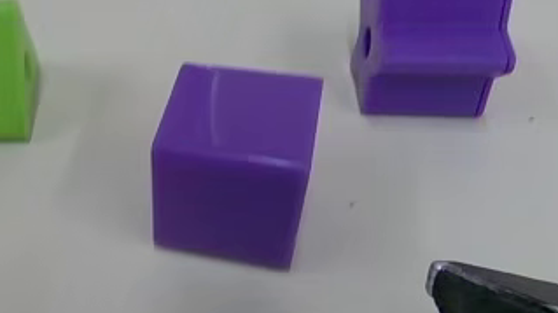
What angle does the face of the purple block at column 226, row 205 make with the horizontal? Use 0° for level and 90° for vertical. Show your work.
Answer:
Normal (right, down, forward): x=-0.09, y=0.63, z=-0.77
Up: x=0.12, y=-0.77, z=-0.63
Result: 89°
